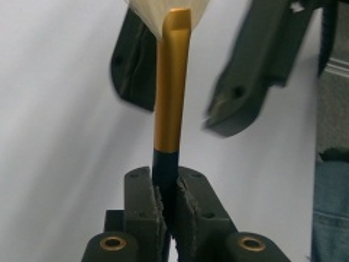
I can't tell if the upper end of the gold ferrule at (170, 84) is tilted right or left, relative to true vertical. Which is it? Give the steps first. Ends: upper (174, 9); lower (167, 152)
Axis, lower to upper (right, down, forward): x=0.05, y=-0.90, z=-0.43
Up: x=0.16, y=-0.58, z=-0.80
Result: Left.
